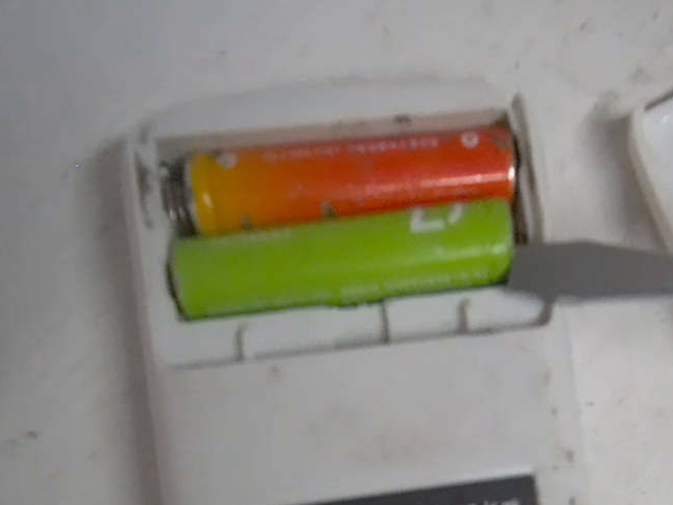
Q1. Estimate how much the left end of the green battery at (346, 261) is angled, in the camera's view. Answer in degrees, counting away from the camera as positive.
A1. -1

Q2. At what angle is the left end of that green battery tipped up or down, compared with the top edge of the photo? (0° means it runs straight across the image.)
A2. down by 7°

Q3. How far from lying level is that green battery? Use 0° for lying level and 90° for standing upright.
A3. 0°

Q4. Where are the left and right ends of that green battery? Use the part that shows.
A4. (170, 282) and (514, 240)

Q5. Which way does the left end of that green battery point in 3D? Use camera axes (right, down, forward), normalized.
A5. x=-0.99, y=0.13, z=-0.01

